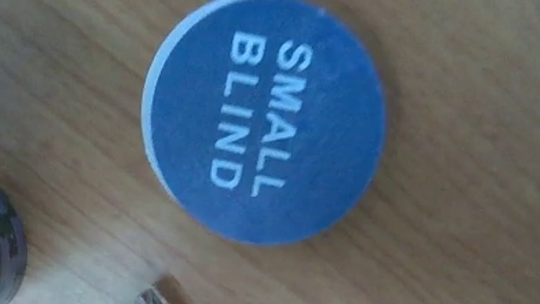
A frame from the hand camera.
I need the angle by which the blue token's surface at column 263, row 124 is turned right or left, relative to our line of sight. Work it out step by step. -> Normal (right, down, forward): (-0.08, -0.03, -1.00)
Result: left by 5°
